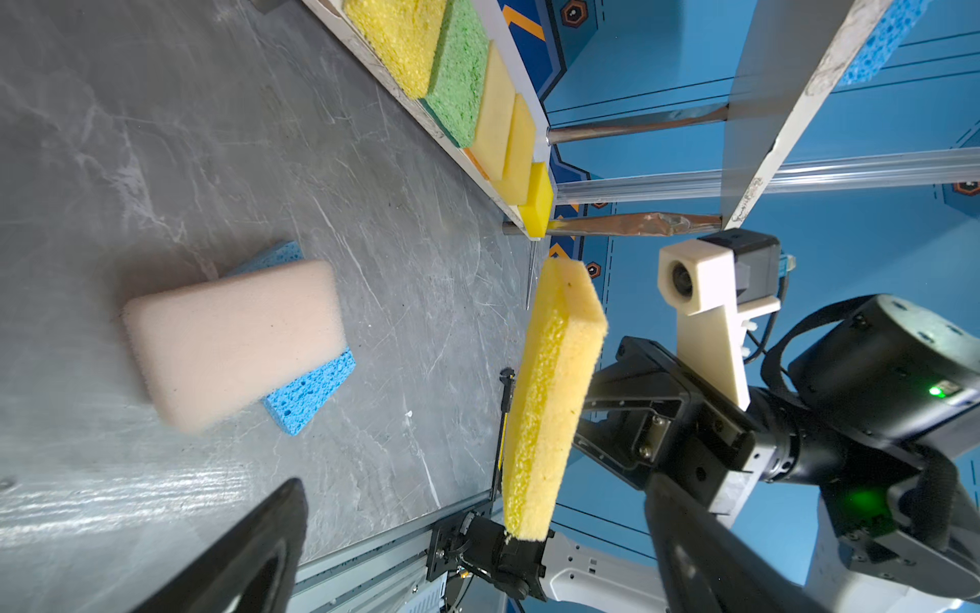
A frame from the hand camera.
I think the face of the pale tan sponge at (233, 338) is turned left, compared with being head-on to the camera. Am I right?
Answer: No
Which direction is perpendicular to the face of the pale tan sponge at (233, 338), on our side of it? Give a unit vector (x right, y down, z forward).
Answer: (0.90, 0.05, -0.44)
